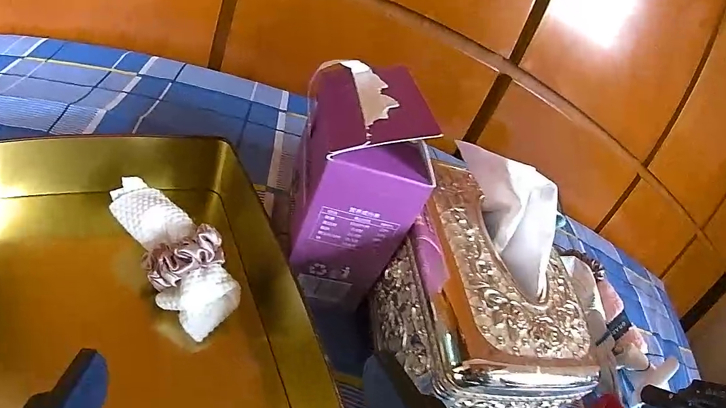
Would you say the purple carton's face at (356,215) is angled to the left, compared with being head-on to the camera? No
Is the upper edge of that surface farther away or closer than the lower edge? Closer
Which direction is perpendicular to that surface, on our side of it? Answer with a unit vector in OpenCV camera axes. x=0.13, y=0.64, z=-0.76
